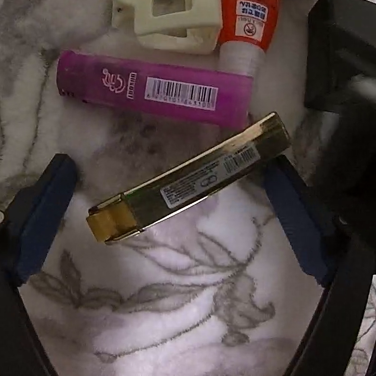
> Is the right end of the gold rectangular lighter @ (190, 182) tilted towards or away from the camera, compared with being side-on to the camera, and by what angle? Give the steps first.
Ends: right (284, 126); left (91, 231)
Axis, left to right (right, down, forward): (0.88, -0.48, 0.02)
Result: 2° away
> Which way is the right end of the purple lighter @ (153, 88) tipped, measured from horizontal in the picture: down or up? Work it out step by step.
Ends: right (251, 104); left (56, 72)
Result: down
